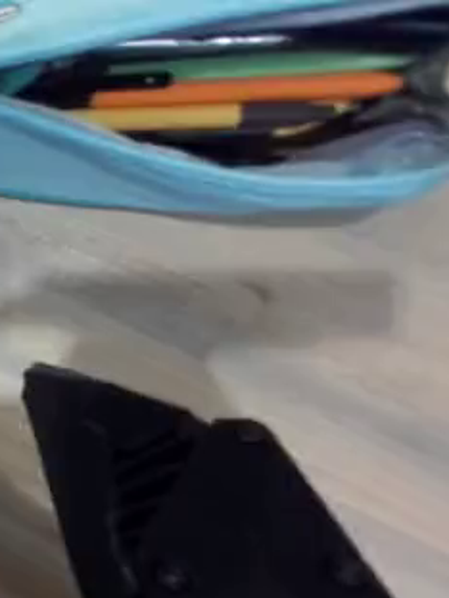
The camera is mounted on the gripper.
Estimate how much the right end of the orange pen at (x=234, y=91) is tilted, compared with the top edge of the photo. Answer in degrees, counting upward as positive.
3
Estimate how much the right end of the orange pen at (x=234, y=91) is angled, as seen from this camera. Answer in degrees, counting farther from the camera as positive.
13
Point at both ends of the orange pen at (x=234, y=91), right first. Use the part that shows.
(x=404, y=81) and (x=91, y=100)
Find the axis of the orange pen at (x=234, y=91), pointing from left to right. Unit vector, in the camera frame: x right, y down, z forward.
x=0.98, y=0.02, z=0.22
